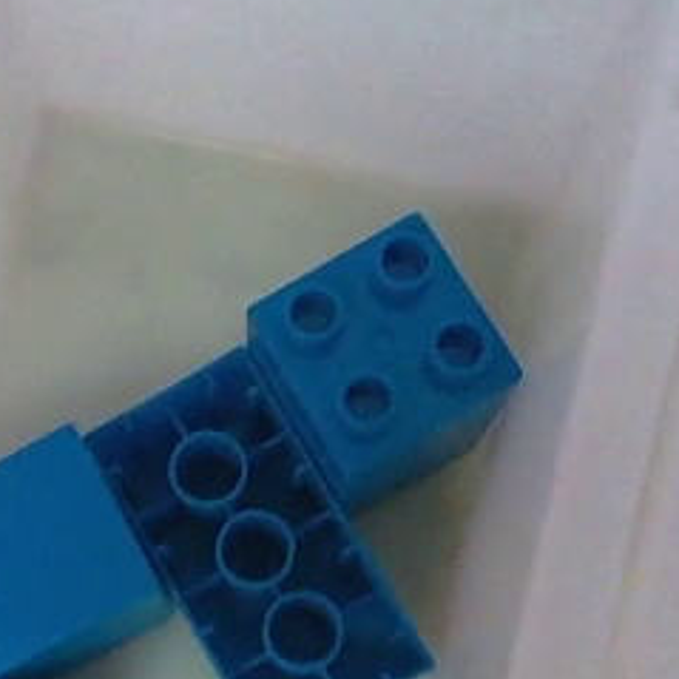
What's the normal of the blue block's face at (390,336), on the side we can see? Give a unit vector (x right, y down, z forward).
[0.07, -0.37, -0.93]
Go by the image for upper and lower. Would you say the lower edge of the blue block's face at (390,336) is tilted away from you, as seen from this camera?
no
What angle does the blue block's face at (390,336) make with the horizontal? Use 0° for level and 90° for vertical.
1°
